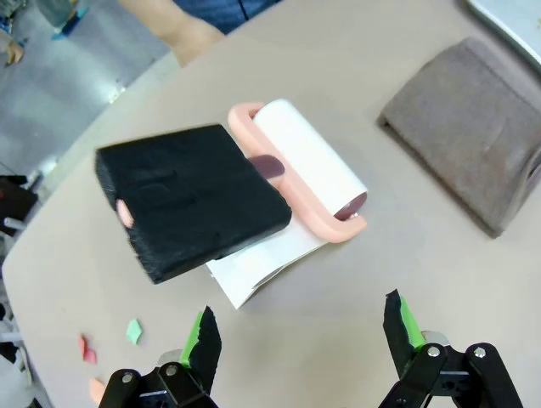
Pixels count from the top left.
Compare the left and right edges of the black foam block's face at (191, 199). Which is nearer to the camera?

The left edge

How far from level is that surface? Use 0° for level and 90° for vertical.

43 degrees

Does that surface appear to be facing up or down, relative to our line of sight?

Up

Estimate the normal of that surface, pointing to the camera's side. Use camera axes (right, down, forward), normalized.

(0.41, -0.55, -0.73)

